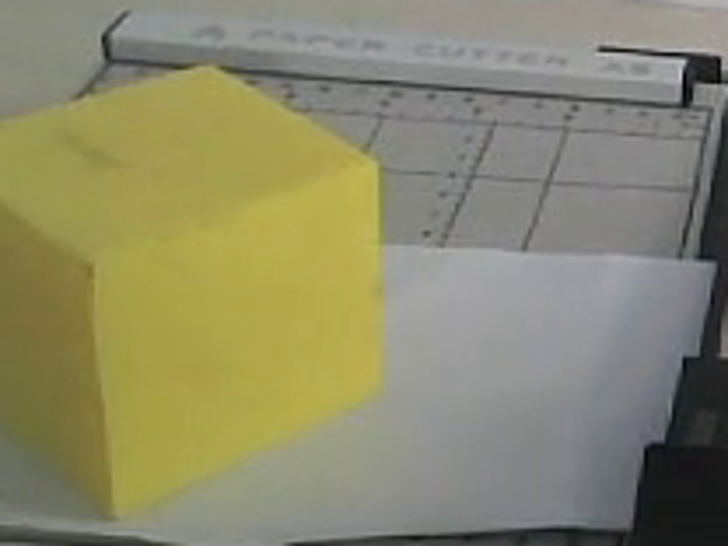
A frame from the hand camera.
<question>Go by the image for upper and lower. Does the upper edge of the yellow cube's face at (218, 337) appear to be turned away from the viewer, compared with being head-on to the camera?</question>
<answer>no</answer>
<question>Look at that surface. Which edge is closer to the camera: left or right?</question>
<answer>the left edge</answer>
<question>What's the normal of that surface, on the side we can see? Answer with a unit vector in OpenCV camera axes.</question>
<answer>[0.56, 0.41, -0.72]</answer>
